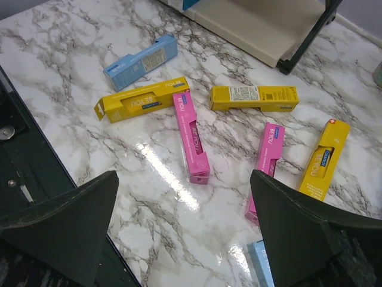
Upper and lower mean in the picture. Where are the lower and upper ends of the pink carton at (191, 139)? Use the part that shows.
(202, 185) and (179, 92)
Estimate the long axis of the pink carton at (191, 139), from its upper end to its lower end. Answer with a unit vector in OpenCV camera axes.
(0.22, 0.87, -0.44)
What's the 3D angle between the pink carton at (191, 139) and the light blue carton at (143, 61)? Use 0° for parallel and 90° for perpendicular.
63 deg
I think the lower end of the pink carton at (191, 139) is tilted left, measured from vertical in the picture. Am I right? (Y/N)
N
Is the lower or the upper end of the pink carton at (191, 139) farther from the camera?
upper
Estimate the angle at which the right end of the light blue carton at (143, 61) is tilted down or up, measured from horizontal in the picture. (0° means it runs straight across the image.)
up by 30 deg
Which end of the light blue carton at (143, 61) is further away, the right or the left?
right
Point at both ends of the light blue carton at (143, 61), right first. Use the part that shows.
(176, 42) and (109, 81)
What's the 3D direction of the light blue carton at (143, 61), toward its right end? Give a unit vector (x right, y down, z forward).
(0.77, -0.57, 0.28)
